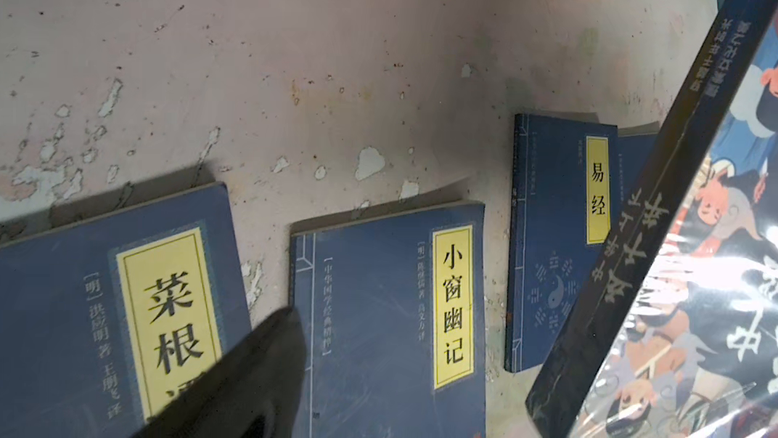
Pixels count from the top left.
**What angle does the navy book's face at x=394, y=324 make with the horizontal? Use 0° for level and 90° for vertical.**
3°

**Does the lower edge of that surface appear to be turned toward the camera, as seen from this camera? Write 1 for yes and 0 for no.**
0

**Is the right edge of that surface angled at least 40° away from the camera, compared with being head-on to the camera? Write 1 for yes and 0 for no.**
0

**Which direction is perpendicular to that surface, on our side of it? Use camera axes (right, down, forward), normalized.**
[0.49, 0.09, -0.87]

